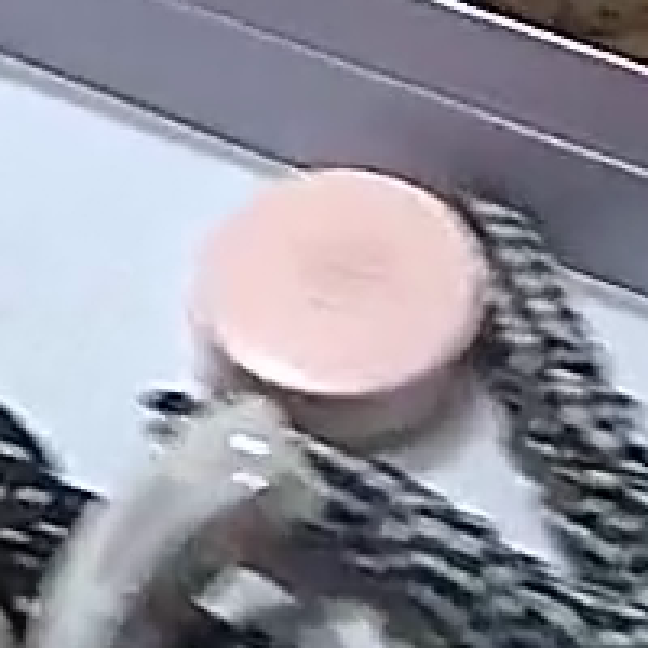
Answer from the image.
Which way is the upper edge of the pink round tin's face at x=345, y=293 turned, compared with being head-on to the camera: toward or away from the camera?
Away
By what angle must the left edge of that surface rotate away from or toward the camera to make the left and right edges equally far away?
Turn it toward the camera by 1°
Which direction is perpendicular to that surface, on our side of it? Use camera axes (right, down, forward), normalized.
x=-0.02, y=-0.56, z=-0.83
